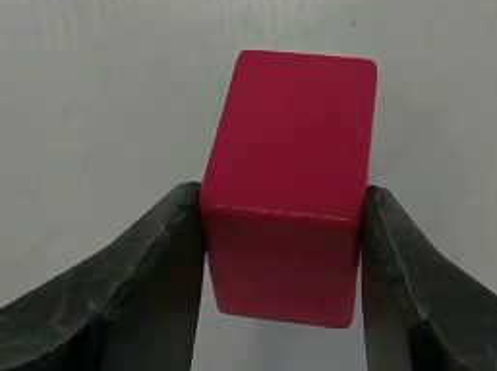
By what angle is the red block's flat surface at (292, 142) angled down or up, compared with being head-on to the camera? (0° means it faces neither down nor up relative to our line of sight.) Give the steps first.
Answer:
Normal (right, down, forward): [-0.08, -0.56, -0.82]
Result: Up by 37 degrees
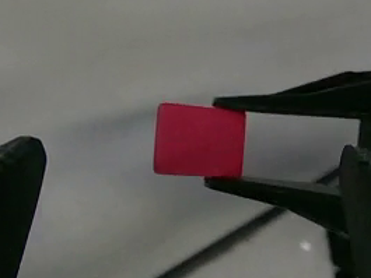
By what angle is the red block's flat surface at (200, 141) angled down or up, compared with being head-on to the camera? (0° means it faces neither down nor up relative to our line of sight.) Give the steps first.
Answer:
Normal (right, down, forward): [0.35, 0.08, -0.93]
Result: Down by 5 degrees
